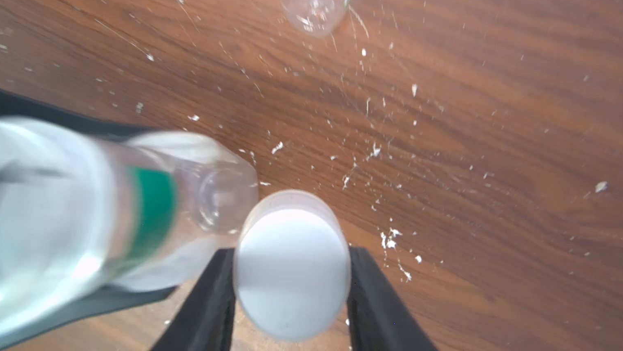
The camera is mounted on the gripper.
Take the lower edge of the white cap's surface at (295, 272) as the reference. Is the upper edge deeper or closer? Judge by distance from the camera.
Closer.

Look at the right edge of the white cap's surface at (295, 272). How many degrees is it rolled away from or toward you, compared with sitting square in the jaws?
0 degrees.

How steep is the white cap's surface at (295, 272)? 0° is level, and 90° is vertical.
15 degrees.

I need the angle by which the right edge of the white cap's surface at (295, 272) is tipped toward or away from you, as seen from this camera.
3 degrees away.

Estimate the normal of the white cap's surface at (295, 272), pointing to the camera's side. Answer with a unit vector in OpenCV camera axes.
[0.11, 0.19, -0.98]

